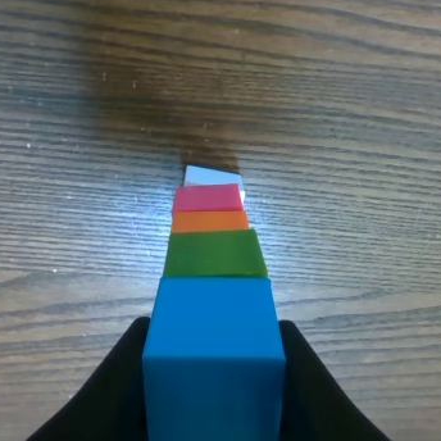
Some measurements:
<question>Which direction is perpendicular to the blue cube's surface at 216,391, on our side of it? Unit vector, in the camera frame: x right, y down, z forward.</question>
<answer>x=0.01, y=0.25, z=-0.97</answer>
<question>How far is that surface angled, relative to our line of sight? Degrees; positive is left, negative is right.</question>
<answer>0</answer>
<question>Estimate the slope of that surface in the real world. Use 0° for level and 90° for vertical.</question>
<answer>7°</answer>
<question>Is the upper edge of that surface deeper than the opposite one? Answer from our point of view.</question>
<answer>no</answer>
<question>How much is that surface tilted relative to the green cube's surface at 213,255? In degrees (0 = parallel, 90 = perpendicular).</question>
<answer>79°</answer>
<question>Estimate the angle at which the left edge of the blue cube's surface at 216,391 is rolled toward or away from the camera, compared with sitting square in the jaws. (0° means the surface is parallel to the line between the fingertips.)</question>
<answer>0°</answer>
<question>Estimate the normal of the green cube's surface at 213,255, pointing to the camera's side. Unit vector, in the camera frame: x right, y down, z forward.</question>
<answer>x=0.02, y=-0.90, z=-0.43</answer>
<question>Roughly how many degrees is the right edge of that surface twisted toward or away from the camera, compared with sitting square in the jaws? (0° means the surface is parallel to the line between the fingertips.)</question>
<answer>1° toward</answer>
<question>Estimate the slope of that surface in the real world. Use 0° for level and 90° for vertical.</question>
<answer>85°</answer>
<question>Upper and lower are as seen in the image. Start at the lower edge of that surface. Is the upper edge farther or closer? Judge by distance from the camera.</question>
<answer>farther</answer>
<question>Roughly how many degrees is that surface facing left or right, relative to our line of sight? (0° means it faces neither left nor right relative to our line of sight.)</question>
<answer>1° right</answer>
